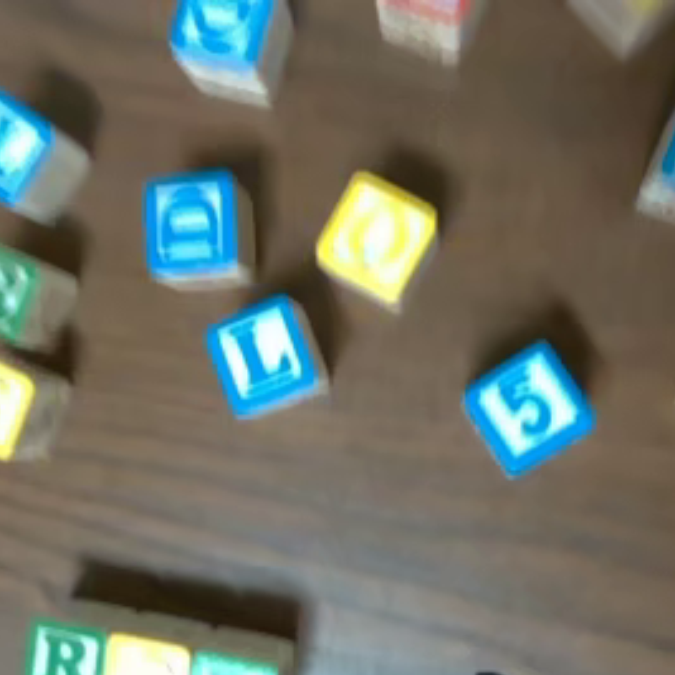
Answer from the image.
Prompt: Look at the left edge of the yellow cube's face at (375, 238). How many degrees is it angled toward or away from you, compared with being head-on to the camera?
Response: 5° away

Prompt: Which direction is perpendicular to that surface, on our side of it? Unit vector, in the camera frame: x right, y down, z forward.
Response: [-0.14, -0.05, -0.99]

